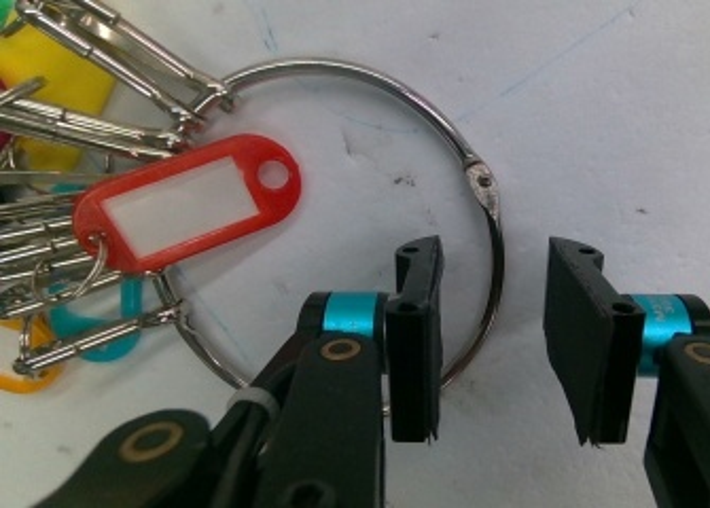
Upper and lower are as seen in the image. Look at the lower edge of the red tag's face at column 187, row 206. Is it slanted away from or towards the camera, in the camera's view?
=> Away from the camera
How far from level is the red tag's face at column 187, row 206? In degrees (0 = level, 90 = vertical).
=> 20°
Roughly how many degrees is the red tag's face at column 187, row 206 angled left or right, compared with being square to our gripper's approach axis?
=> 18° right
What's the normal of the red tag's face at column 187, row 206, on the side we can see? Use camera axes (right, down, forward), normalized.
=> x=0.12, y=0.29, z=-0.95
